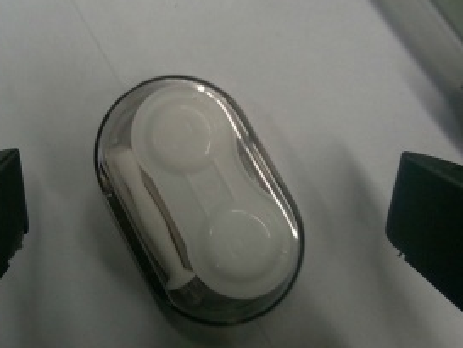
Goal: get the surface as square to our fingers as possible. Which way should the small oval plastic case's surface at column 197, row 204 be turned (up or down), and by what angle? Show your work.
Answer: Normal (right, down, forward): [0.06, -0.03, -1.00]
Fingers: [-0.16, -0.38, 0.91]
Result: turn it down by 24 deg
